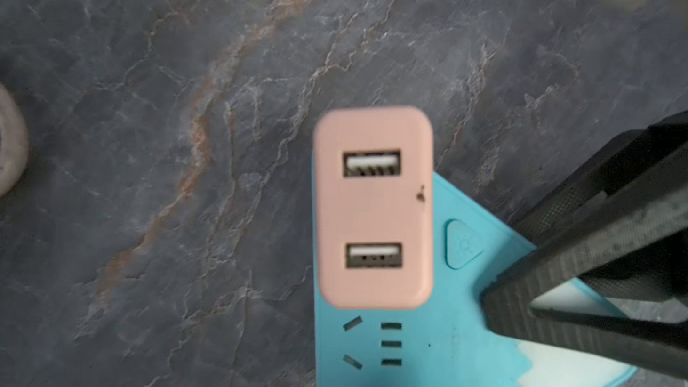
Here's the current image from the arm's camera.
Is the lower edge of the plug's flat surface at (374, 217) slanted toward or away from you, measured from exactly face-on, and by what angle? toward by 5°
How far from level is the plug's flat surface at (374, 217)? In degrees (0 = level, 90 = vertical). 12°
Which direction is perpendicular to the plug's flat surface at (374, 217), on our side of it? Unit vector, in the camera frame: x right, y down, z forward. x=-0.18, y=-0.16, z=-0.97
